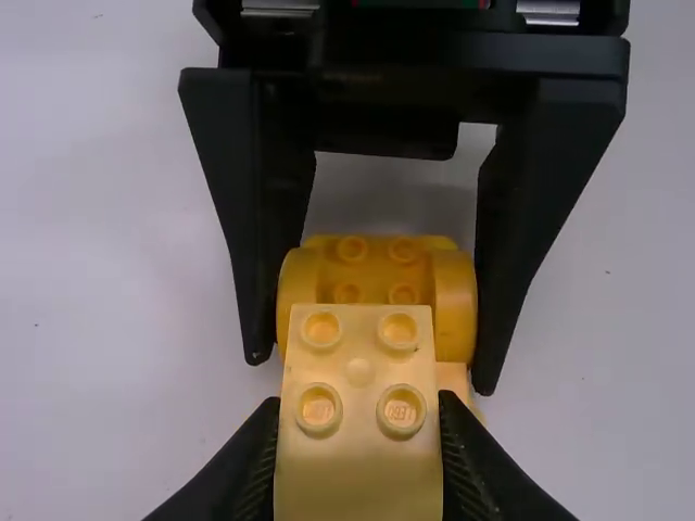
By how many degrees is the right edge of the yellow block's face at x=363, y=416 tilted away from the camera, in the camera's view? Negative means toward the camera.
0
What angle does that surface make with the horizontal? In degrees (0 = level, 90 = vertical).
4 degrees
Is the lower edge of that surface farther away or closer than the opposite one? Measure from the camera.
closer
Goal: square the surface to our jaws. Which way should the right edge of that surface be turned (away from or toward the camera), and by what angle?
0 degrees
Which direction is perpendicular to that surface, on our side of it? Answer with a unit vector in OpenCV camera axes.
x=-0.03, y=-0.55, z=-0.84
